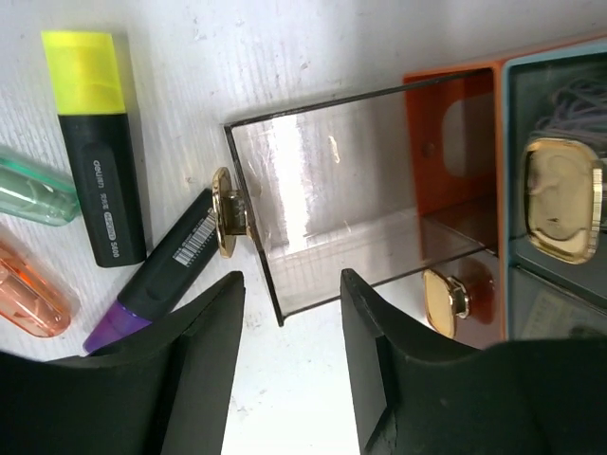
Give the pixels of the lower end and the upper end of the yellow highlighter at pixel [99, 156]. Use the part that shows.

[124, 265] and [71, 31]

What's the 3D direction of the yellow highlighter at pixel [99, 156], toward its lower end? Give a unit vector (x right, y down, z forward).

(0.03, 0.93, 0.36)

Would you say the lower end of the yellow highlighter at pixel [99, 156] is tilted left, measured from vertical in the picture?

Nope

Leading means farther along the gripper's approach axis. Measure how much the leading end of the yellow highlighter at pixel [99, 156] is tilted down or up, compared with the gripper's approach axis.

Up by 62 degrees

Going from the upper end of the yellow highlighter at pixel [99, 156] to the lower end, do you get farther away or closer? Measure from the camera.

Farther away

